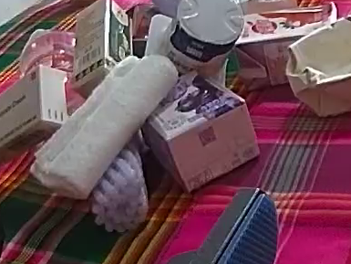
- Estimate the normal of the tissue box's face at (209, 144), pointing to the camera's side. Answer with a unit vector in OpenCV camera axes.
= x=0.35, y=0.33, z=-0.88
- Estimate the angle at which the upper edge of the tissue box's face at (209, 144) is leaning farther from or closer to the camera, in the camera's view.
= Closer by 22°.
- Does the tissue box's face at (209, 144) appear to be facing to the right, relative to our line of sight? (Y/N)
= Y
